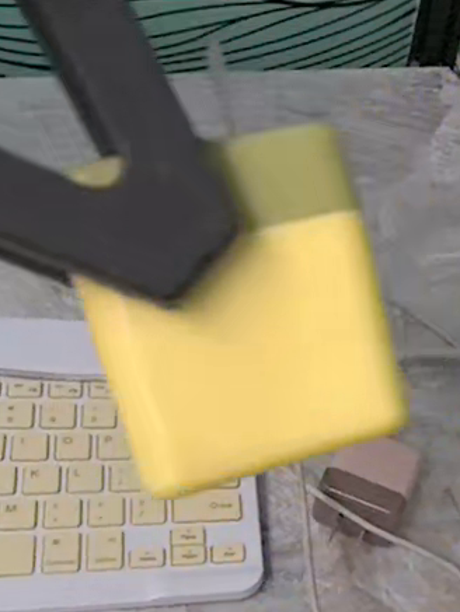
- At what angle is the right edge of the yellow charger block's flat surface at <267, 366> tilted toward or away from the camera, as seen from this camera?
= away by 4 deg
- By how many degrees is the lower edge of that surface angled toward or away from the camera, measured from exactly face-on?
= away by 3 deg
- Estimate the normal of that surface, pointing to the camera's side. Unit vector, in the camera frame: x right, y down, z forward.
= (0.04, 0.00, -1.00)
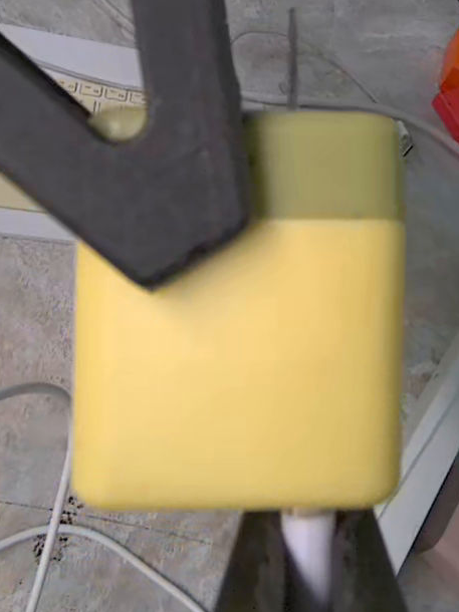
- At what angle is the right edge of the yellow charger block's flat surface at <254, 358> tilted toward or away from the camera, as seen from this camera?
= 0 deg
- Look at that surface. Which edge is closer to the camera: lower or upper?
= upper
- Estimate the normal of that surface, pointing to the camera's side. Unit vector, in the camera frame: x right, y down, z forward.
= (-0.04, 0.08, -1.00)
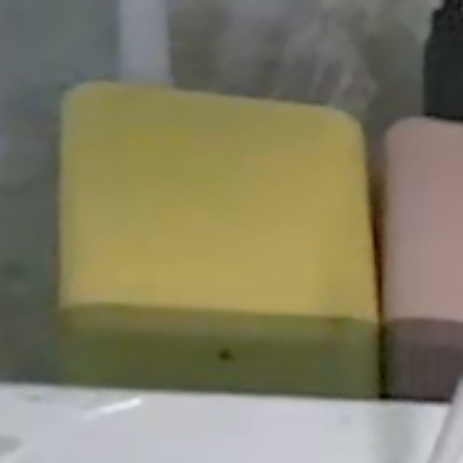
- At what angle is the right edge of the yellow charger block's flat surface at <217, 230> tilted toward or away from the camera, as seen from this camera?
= away by 3 deg
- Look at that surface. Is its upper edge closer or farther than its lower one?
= farther
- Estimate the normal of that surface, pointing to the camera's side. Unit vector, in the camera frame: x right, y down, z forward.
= (0.06, -0.38, -0.92)
